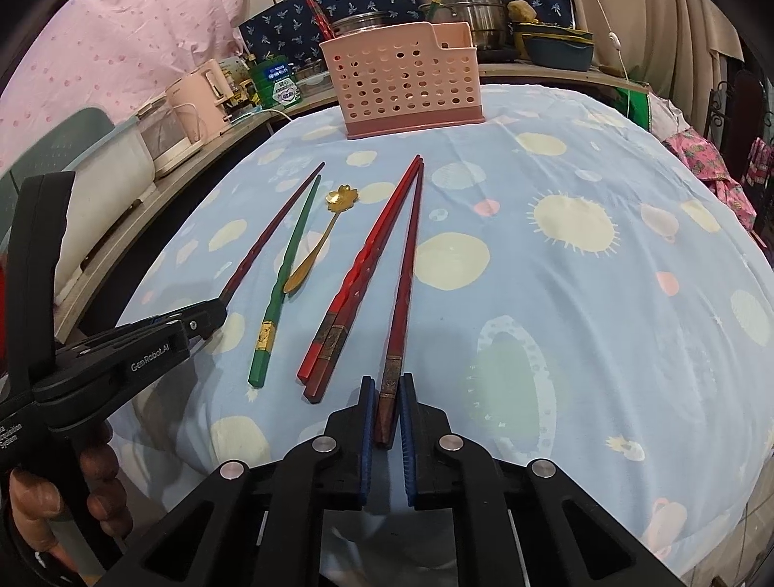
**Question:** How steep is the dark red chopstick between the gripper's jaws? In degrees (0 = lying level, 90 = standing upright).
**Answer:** 2°

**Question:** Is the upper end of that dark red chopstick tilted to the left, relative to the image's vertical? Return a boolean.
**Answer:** False

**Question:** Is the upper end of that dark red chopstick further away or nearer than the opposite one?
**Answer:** Further away

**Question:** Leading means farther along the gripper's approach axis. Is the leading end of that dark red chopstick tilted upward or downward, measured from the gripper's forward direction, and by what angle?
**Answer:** 37° upward

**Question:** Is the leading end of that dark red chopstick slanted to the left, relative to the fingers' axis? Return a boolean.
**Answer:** False

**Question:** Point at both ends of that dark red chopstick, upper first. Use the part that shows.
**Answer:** 422,162 and 380,447

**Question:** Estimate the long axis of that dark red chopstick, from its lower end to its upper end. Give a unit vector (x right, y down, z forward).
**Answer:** x=0.14, y=-0.73, z=0.66

